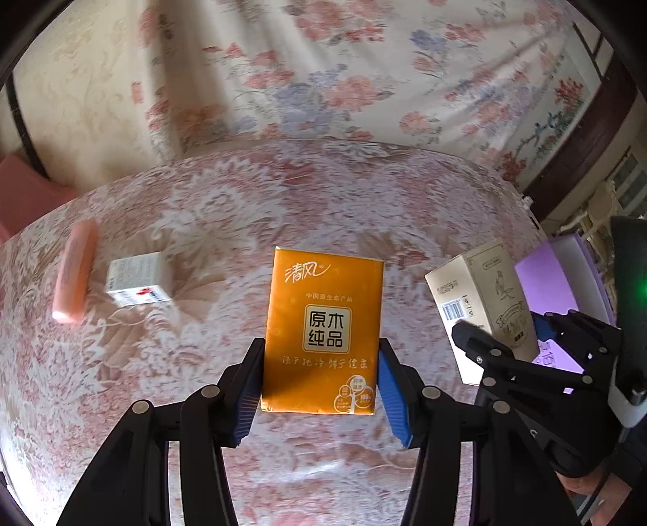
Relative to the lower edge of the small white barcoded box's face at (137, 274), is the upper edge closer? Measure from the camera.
No
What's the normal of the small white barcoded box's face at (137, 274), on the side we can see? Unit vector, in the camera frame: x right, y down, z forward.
[0.19, -0.49, -0.85]
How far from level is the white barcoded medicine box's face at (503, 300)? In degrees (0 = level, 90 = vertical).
12 degrees
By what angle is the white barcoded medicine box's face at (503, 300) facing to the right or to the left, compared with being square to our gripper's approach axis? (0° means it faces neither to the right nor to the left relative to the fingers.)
To the right by 5 degrees
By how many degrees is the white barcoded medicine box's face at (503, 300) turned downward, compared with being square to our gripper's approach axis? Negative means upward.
-31
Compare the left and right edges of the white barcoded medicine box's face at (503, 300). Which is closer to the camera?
The left edge
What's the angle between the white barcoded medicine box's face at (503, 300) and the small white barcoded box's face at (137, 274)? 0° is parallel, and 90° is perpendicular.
11 degrees
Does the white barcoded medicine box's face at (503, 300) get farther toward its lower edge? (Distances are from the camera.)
No
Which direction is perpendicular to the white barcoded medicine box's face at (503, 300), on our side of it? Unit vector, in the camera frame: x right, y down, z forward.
[0.11, -0.33, -0.94]
